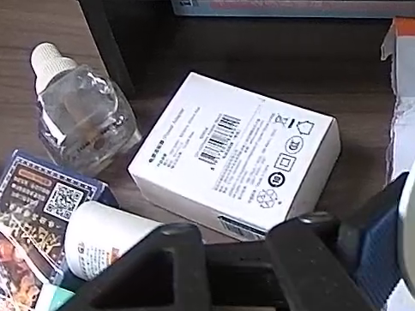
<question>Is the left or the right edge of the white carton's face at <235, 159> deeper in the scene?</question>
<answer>left</answer>
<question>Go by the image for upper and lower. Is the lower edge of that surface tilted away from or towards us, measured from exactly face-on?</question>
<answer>towards</answer>
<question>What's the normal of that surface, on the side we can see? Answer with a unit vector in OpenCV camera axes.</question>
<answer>x=-0.26, y=-0.55, z=-0.79</answer>
